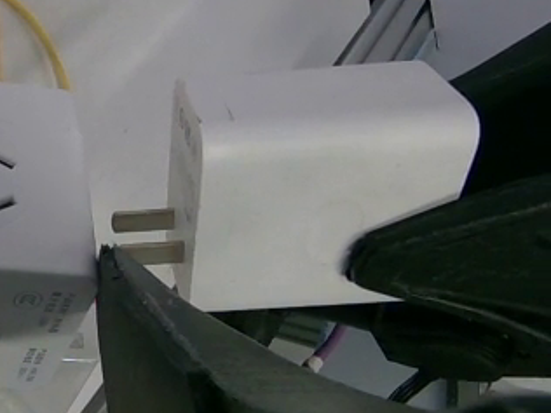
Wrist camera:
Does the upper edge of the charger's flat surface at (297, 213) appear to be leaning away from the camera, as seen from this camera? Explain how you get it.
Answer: Normal (right, down, forward): (0.28, 0.60, -0.75)
Result: no
